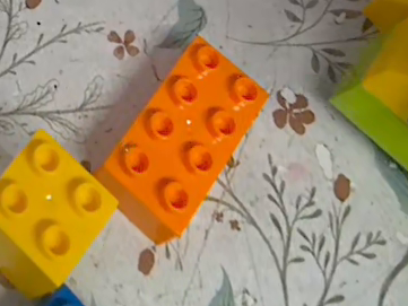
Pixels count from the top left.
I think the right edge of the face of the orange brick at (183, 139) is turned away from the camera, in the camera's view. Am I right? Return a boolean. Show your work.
Normal (right, down, forward): (0.33, -0.23, -0.92)
Result: true
